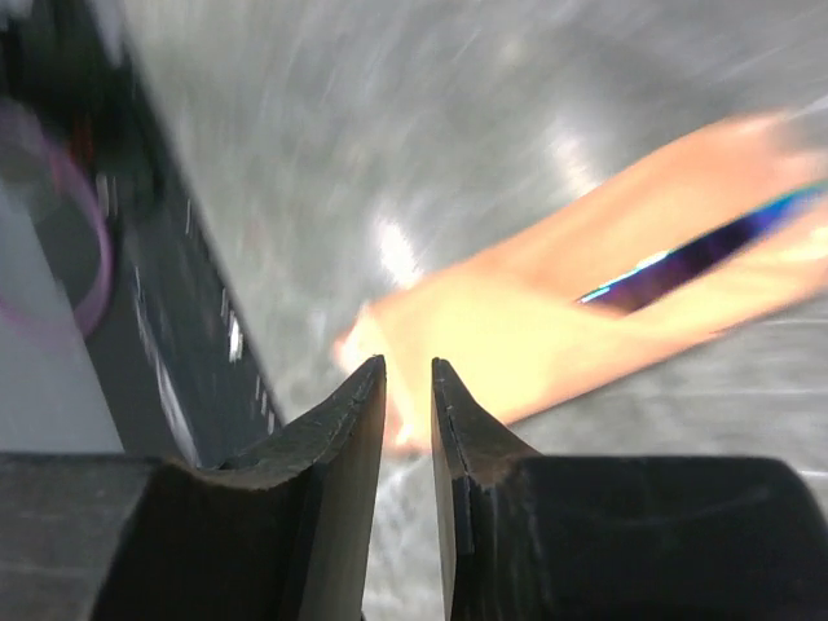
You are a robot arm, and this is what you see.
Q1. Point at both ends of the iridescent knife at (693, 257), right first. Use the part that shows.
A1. (827, 187) and (585, 315)

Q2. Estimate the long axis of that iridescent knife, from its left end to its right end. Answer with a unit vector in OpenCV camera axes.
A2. [0.84, -0.49, -0.25]

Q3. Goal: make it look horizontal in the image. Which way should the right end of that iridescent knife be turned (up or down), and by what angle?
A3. turn it 28° down

